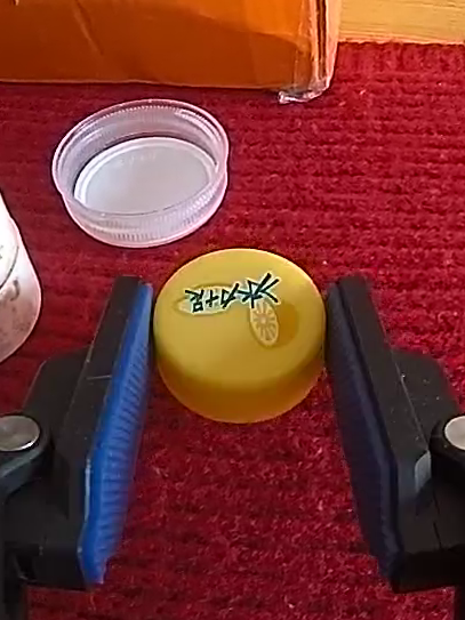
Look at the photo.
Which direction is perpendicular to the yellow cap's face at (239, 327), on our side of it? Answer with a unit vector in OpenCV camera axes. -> [-0.11, -0.38, -0.92]
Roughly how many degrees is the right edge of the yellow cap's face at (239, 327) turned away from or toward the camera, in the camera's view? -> 6 degrees toward the camera.
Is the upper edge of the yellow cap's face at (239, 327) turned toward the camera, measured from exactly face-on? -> No.
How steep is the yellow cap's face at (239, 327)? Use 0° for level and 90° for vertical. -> 13 degrees.
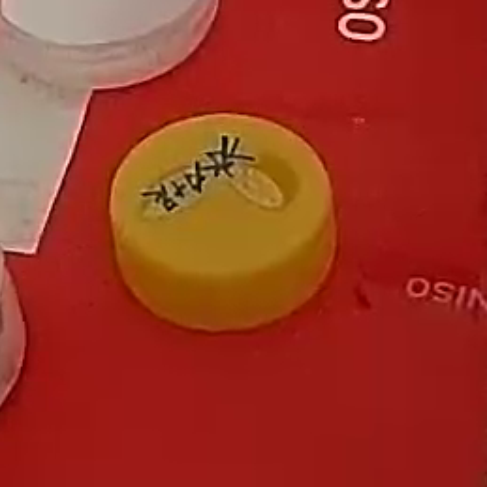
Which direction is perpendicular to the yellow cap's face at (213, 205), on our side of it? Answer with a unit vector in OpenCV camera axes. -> [-0.01, -0.41, -0.91]
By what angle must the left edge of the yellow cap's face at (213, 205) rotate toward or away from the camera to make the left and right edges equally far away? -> Turn it 2 degrees toward the camera.
